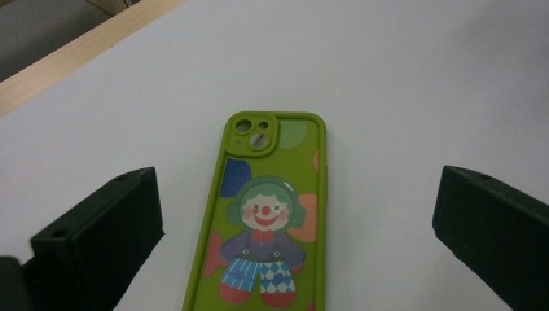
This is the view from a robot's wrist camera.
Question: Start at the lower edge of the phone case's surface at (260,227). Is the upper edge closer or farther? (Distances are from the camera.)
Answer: Farther.

